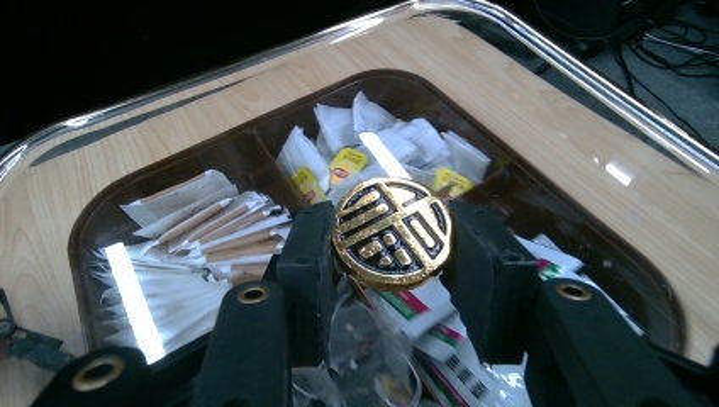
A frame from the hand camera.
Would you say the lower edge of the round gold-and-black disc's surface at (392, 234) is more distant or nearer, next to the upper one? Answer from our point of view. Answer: nearer
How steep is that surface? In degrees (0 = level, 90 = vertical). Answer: 2°
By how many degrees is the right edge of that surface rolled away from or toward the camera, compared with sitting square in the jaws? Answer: toward the camera by 5°
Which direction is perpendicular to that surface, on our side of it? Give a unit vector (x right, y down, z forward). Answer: x=-0.08, y=-0.57, z=-0.82
